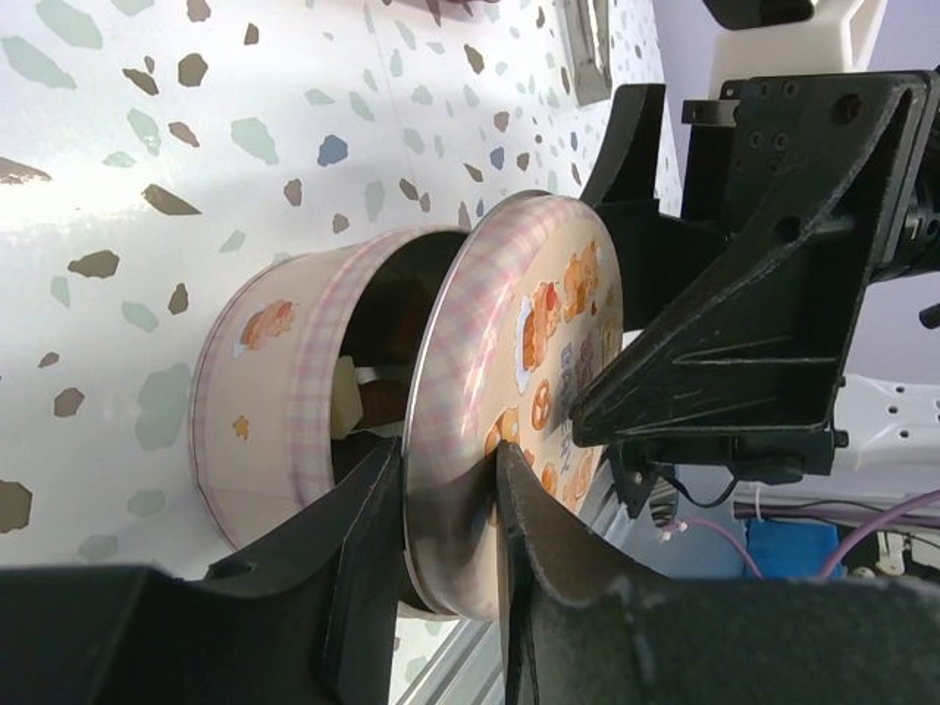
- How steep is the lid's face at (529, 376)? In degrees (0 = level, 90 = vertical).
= 15°.
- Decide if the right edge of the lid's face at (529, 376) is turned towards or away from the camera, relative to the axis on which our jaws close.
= Away from the camera.
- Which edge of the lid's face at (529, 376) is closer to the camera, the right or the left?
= The left edge.
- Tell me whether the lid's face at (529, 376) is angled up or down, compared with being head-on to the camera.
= Down.
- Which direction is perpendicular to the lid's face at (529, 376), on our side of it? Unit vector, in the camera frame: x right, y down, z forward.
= (0.86, 0.16, -0.48)
